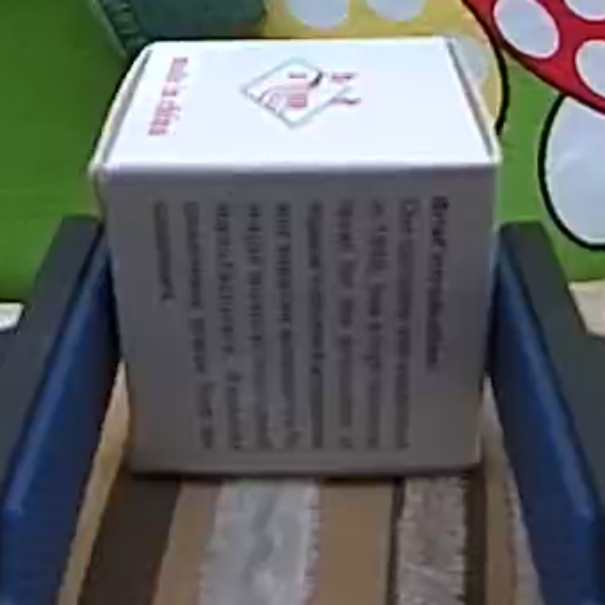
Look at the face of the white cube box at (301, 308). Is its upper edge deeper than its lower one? No
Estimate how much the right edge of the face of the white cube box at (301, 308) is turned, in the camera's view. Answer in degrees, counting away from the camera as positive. -1
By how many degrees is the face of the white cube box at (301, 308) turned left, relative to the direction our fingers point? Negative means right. 1
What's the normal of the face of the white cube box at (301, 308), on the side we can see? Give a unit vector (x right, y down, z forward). [-0.02, 0.47, -0.88]
